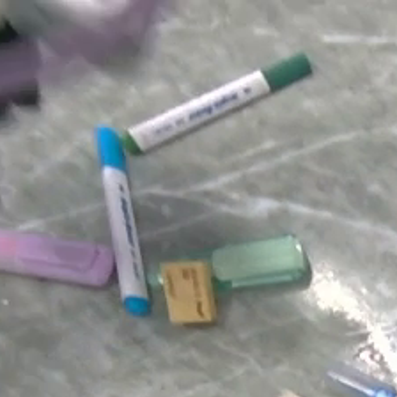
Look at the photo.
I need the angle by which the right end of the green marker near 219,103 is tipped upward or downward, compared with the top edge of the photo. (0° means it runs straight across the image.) 25° up
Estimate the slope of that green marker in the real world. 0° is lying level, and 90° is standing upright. 1°
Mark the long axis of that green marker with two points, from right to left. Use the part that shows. 309,61 and 124,146
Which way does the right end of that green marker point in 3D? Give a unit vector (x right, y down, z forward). (0.86, -0.50, 0.00)
